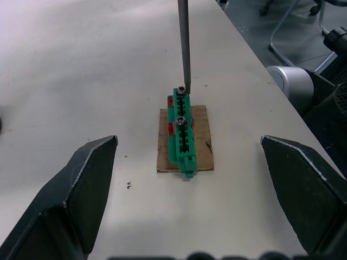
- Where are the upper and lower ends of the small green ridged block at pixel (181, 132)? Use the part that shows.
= (177, 87) and (184, 178)
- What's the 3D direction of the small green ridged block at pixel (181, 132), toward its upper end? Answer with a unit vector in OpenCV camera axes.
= x=-0.05, y=-0.87, z=0.48
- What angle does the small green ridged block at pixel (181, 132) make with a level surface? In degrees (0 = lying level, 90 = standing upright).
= 7°
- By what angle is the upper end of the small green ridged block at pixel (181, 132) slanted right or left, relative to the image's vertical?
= left by 4°
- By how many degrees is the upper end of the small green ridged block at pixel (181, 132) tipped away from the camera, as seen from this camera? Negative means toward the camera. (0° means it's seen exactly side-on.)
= 29
